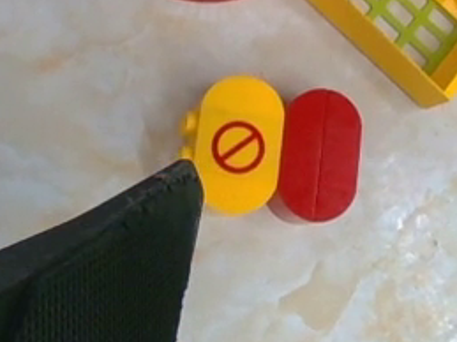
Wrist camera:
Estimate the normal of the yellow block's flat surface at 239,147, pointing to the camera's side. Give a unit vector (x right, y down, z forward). x=0.17, y=-0.09, z=-0.98
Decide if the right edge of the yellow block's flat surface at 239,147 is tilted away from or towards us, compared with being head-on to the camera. Away
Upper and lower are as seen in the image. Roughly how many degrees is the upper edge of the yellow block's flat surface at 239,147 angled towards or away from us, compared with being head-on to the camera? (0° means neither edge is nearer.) Away by 7 degrees
